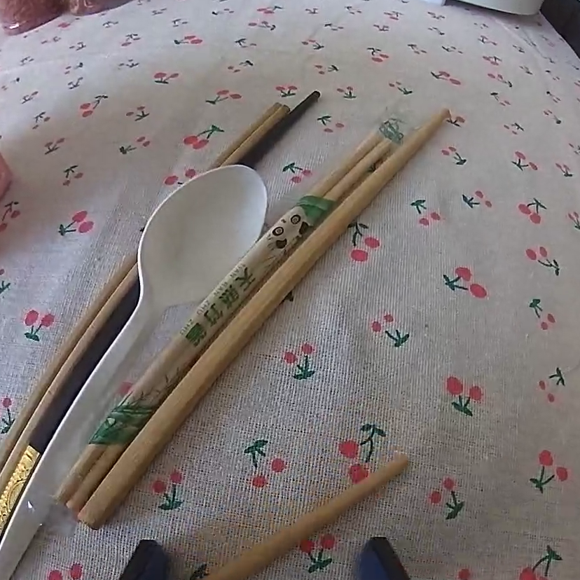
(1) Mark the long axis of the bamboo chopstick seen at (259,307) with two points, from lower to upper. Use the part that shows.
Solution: (87,525) and (449,111)
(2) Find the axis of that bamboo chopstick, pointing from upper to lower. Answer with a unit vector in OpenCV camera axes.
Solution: [-0.58, 0.68, -0.44]
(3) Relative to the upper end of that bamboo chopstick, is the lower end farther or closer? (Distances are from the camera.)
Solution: Closer.
